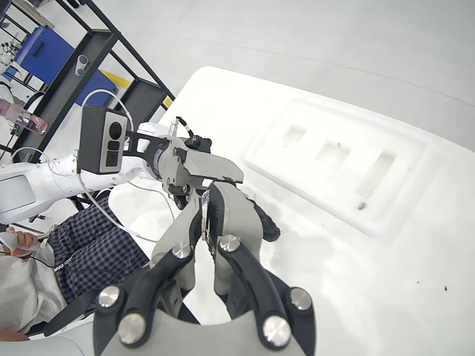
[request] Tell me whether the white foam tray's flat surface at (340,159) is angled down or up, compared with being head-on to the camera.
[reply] up
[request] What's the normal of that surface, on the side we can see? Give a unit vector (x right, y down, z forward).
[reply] (-0.30, -0.38, -0.88)
